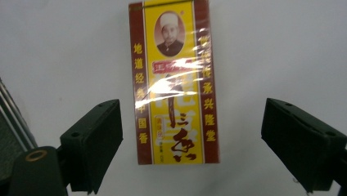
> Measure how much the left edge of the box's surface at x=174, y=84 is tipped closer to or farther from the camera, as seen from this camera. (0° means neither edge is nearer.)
Farther by 7°
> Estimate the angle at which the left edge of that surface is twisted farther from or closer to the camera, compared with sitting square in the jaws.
Farther by 7°
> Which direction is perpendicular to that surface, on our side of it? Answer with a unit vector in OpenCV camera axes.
[-0.13, -0.01, -0.99]
